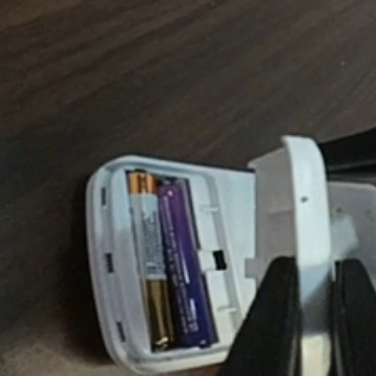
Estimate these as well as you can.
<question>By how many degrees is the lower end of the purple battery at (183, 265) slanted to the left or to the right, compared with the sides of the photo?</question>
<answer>10 degrees to the right</answer>
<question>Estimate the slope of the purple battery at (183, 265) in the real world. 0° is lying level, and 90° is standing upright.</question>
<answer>2 degrees</answer>
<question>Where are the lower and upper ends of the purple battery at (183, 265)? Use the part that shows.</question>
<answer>(199, 347) and (170, 182)</answer>
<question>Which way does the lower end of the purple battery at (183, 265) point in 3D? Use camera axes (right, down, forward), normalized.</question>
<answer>(0.14, 0.97, -0.19)</answer>
